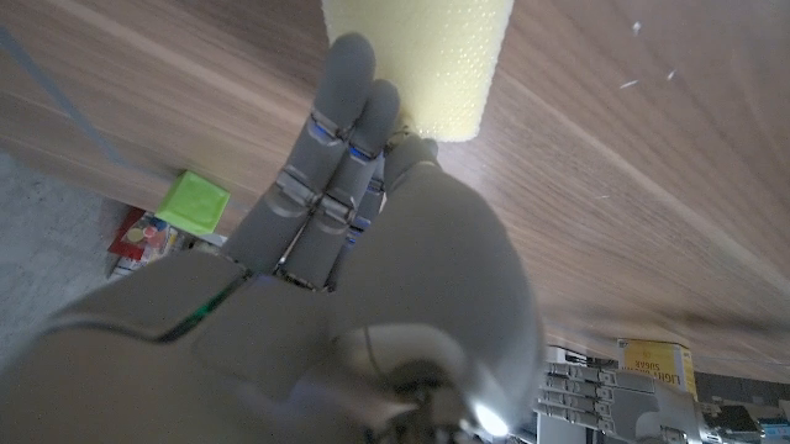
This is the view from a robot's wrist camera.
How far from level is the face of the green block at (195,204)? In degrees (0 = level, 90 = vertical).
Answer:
89°
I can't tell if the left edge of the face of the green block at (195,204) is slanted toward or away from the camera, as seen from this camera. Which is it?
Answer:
toward
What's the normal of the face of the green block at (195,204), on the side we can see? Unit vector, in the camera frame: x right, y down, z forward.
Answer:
x=0.77, y=-0.07, z=-0.63
